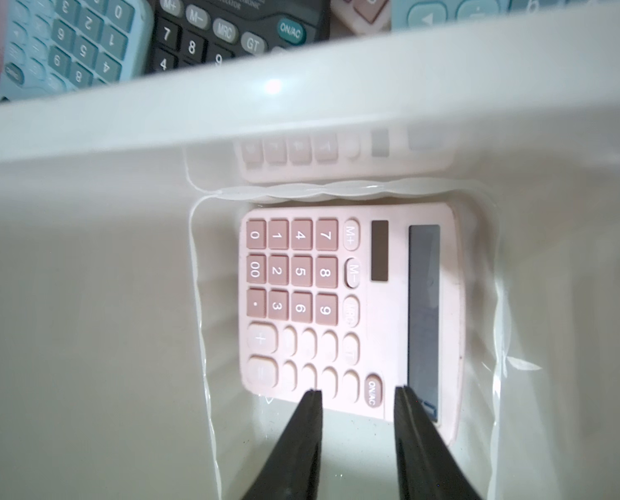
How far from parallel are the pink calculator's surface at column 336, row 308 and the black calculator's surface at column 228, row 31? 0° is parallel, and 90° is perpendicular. 9°.
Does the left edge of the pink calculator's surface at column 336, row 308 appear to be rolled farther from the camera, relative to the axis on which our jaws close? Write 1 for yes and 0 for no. 1
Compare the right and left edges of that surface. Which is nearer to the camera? Right.
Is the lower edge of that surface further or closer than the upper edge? Further.
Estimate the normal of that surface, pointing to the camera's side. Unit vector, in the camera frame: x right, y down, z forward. [-0.44, 0.13, -0.89]
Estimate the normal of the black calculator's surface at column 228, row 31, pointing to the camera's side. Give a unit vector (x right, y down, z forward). [-0.44, 0.28, -0.85]
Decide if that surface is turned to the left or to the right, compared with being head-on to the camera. Left.
